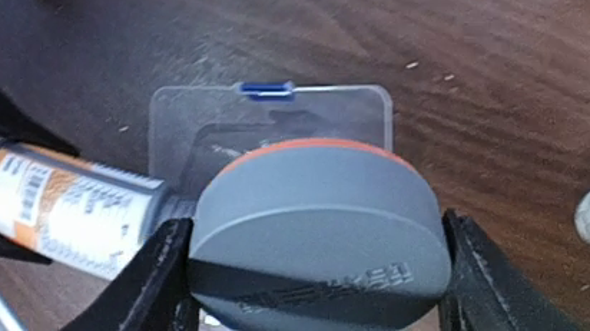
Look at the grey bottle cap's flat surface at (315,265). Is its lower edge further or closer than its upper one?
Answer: further
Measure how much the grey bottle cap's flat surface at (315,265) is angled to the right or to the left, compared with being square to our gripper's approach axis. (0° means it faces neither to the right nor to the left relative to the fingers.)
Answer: to the right by 1 degree
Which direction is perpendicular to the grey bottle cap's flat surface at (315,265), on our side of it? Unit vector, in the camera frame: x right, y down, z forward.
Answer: (-0.01, 0.59, -0.80)
